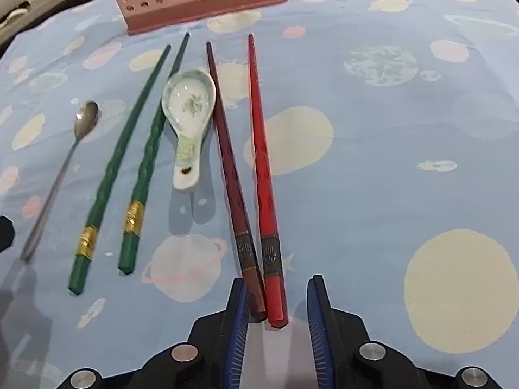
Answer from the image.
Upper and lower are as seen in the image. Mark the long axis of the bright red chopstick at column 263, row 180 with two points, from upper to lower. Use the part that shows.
column 250, row 34 and column 278, row 327

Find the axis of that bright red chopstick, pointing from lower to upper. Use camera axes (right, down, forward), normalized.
(-0.07, -0.79, 0.62)

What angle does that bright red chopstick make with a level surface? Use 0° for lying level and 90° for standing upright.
1°

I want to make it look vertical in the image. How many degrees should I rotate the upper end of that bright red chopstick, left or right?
turn it right by 5°

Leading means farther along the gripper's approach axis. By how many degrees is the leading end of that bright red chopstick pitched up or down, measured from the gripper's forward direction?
up by 39°

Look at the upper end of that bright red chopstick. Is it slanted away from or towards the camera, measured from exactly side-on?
away from the camera

